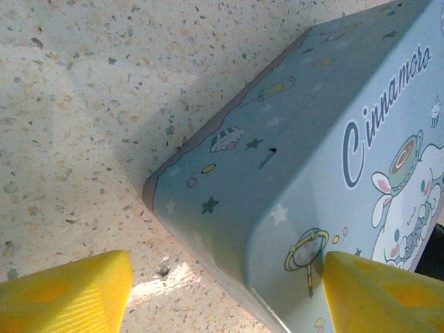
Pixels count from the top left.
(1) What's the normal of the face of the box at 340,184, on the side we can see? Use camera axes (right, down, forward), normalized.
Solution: (0.59, 0.13, -0.80)
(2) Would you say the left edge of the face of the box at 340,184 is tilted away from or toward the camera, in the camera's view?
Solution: Toward.
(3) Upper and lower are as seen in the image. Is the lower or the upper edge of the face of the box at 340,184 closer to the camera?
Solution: Upper.
